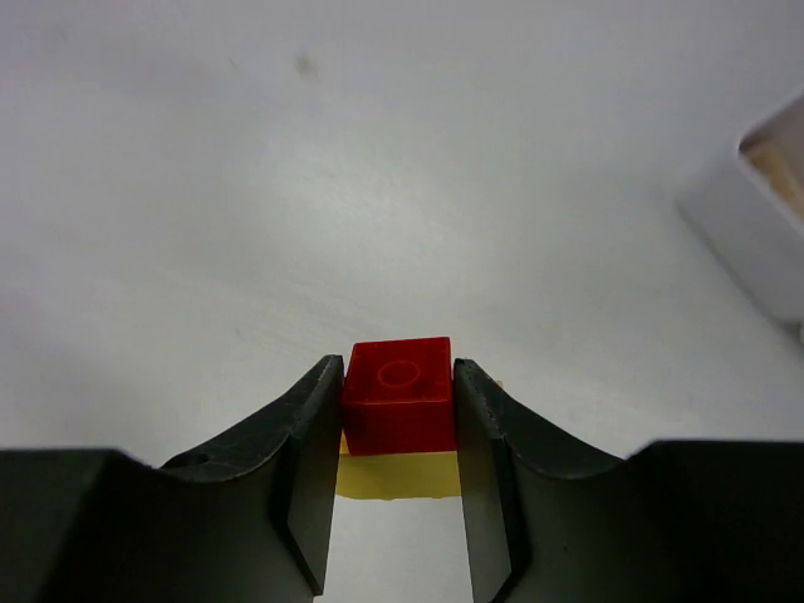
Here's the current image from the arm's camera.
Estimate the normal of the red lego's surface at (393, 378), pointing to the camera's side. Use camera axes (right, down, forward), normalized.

x=-0.11, y=-0.84, z=-0.53

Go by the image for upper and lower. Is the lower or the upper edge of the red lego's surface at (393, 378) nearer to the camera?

Lower.

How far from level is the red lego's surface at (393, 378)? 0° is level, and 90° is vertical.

51 degrees.

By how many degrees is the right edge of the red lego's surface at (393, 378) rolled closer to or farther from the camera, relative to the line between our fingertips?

6 degrees closer.

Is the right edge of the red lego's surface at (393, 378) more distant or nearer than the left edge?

Nearer.

